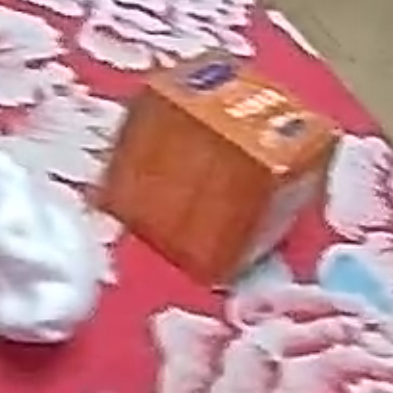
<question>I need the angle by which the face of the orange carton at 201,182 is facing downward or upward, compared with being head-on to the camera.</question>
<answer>21 degrees downward</answer>
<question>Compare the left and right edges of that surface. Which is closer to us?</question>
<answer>the right edge</answer>
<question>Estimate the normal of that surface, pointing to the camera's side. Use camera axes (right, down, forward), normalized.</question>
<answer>[-0.50, 0.32, -0.81]</answer>
